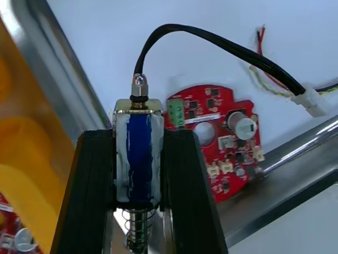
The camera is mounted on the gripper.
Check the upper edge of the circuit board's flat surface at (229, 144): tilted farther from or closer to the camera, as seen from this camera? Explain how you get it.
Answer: Normal (right, down, forward): x=0.21, y=0.34, z=-0.92
Result: Closer to the camera
